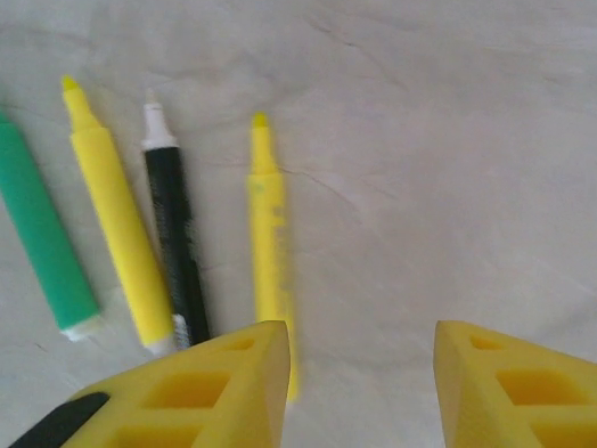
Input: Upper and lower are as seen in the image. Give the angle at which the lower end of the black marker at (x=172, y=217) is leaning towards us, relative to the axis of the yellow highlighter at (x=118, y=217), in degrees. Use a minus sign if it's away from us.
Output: -2
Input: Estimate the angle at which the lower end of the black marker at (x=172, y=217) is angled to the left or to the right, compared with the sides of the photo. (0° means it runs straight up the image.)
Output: right by 10 deg
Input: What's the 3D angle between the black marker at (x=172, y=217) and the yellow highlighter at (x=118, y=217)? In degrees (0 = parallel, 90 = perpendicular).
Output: 9 deg
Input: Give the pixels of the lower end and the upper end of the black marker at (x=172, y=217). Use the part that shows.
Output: (x=196, y=345) and (x=150, y=91)
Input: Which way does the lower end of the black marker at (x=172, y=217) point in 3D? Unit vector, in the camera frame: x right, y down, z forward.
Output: [0.20, 0.98, 0.01]
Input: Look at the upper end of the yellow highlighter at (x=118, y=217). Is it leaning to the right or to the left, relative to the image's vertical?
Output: left
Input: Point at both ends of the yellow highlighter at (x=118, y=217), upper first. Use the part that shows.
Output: (x=69, y=76) and (x=166, y=352)
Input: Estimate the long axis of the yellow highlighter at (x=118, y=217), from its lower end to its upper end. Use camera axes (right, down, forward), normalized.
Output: [-0.35, -0.93, 0.00]
